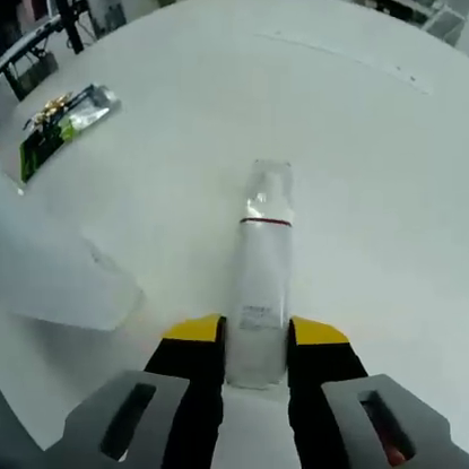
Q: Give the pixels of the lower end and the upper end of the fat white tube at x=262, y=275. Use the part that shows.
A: x=251, y=388 and x=271, y=161
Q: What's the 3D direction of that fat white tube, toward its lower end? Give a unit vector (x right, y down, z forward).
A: [-0.13, 0.92, -0.38]
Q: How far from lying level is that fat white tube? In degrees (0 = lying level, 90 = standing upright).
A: 0°
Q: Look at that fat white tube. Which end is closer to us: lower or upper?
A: Lower
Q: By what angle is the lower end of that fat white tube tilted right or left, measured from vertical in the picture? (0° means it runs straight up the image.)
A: 5° left
